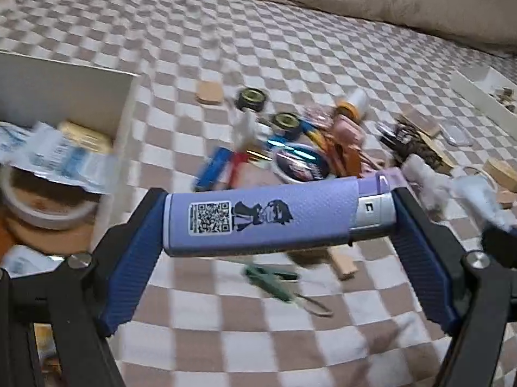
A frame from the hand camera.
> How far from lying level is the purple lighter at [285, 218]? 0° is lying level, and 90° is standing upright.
16 degrees
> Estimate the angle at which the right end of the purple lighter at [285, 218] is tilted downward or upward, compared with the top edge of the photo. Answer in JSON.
{"direction": "up", "degrees": 6}
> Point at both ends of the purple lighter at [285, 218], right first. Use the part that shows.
[409, 199] and [161, 226]
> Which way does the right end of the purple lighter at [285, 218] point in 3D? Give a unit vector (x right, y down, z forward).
x=1.00, y=-0.09, z=-0.02
